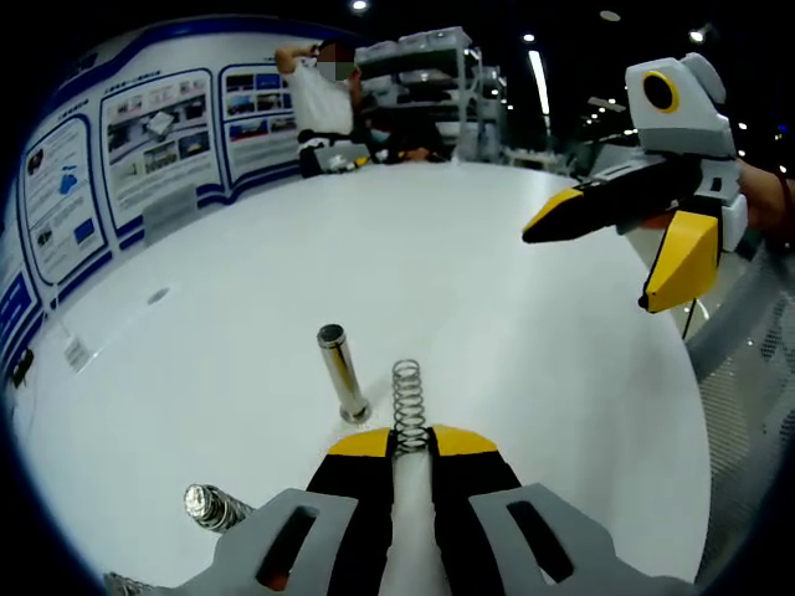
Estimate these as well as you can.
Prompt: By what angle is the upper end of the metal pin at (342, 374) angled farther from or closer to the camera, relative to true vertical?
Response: closer by 1 deg

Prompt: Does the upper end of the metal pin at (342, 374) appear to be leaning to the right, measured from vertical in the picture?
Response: no

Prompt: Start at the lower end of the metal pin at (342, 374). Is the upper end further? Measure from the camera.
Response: no

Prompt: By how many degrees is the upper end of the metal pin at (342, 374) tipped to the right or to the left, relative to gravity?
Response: 0 deg

